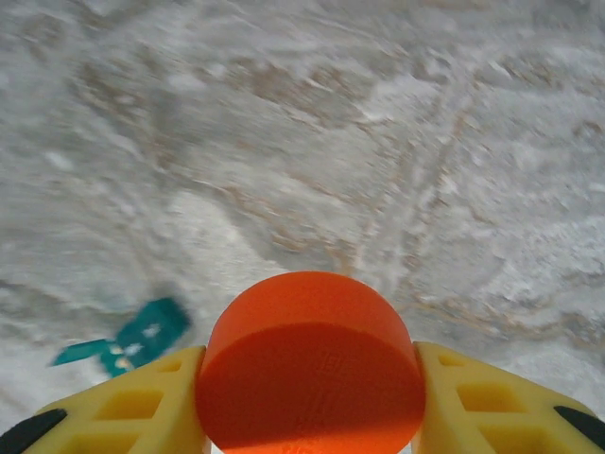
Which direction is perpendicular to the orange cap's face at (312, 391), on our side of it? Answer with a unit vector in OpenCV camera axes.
(0.02, 0.31, -0.95)
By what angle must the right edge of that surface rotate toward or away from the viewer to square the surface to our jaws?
turn it toward the viewer by 1°
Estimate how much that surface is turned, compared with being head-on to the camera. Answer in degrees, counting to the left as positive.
-3
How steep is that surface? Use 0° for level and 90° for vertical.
23°
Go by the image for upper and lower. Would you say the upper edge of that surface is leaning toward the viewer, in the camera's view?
yes
